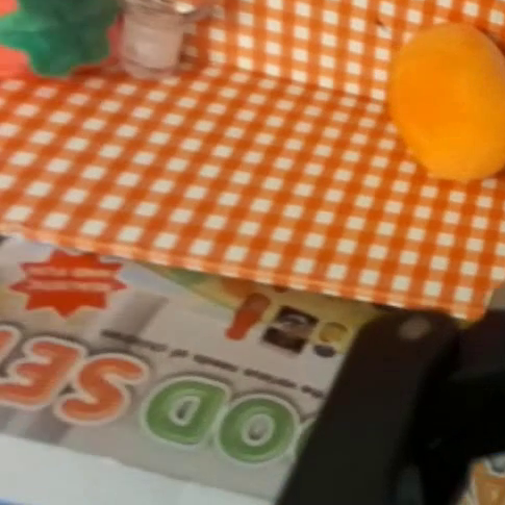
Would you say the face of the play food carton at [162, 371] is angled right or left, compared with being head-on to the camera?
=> Right
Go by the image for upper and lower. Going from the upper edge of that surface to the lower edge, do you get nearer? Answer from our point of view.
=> Yes
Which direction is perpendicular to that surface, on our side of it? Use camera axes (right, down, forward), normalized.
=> [0.23, -0.67, -0.71]
